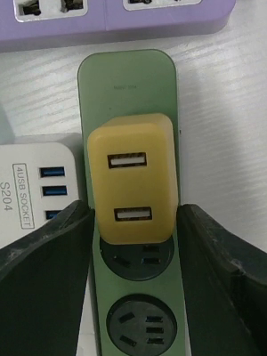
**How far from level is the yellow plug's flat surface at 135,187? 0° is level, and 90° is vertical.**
4°.

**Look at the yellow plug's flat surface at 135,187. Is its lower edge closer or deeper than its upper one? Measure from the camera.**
Deeper.

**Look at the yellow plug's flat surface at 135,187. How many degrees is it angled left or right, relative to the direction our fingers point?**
4° left.

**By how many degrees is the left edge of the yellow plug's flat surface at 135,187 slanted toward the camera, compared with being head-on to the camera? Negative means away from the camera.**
-4

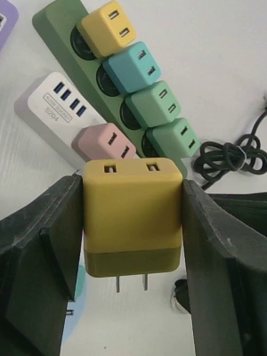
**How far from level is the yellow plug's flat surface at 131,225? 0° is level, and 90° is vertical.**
38°.

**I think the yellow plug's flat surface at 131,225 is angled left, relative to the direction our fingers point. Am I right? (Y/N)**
N

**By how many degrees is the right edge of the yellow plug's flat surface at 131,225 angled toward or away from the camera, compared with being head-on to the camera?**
7° away.

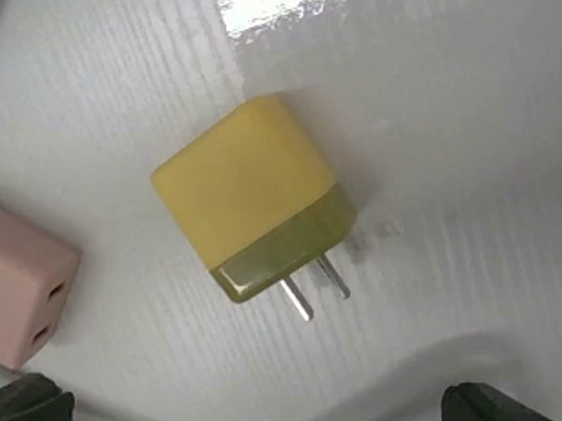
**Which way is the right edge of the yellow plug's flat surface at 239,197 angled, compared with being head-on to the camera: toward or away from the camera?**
Toward.

